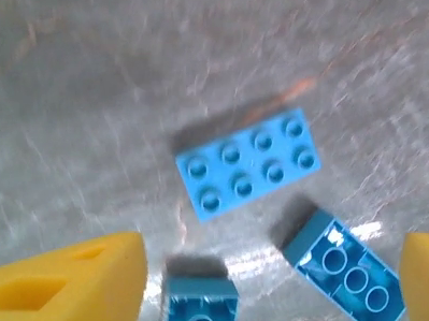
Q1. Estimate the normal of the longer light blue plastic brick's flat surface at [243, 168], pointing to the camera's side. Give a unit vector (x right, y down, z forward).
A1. x=0.11, y=0.08, z=-0.99

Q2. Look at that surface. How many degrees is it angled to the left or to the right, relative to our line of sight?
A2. 10 degrees right.

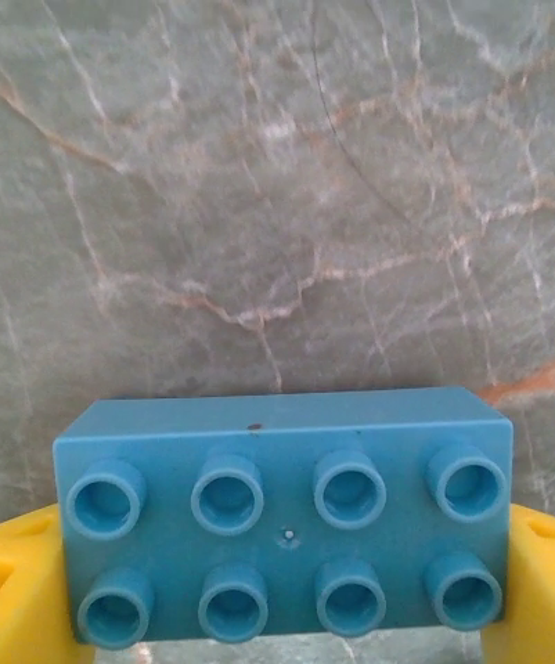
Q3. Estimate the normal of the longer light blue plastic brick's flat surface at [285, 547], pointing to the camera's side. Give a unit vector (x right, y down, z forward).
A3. x=0.03, y=0.09, z=-1.00

